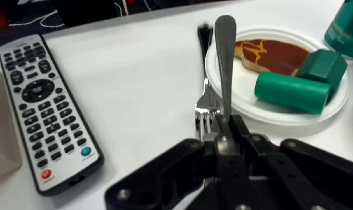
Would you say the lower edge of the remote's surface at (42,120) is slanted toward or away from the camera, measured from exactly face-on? Toward.
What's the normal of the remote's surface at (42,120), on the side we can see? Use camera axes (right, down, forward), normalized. [-0.03, -0.58, -0.81]
